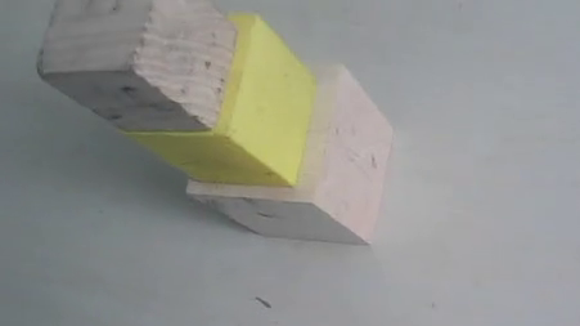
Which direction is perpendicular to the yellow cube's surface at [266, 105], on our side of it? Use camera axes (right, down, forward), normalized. (0.84, 0.02, -0.54)
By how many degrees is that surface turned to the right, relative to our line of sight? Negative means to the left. 55
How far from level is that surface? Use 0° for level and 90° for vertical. 90 degrees
